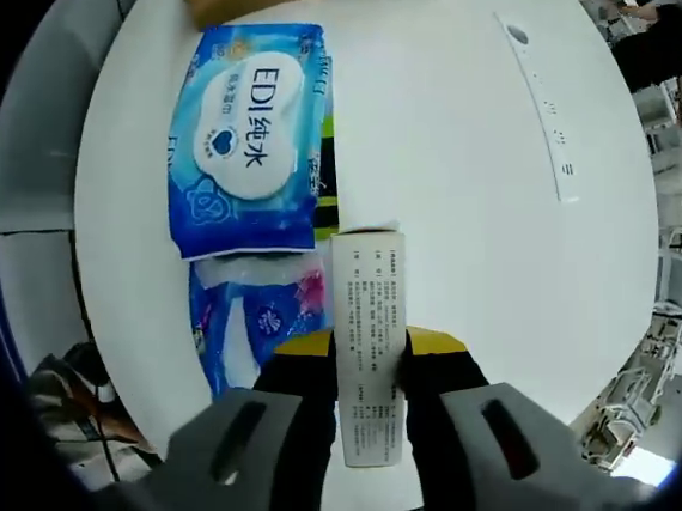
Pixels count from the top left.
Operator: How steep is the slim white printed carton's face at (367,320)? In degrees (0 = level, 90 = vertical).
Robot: 7°
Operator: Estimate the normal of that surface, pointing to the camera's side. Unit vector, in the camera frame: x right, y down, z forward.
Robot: (-0.03, 0.01, -1.00)
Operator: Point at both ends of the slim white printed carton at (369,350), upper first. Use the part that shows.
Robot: (365,229) and (374,467)
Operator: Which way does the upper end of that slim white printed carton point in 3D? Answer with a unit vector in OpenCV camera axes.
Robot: (-0.03, -1.00, 0.00)
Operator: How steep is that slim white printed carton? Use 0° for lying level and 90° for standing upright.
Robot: 5°
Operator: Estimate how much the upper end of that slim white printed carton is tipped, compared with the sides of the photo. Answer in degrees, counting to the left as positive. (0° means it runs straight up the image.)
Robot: 2
